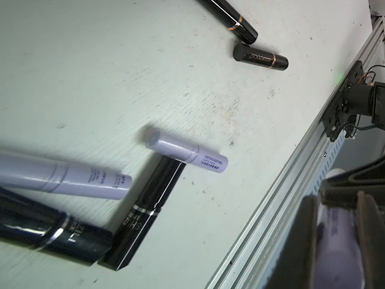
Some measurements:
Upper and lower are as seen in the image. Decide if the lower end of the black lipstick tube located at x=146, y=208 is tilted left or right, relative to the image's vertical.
left
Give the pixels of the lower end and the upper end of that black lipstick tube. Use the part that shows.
x=111, y=269 and x=174, y=159
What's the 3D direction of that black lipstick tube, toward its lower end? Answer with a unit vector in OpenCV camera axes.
(-0.42, 0.90, -0.10)
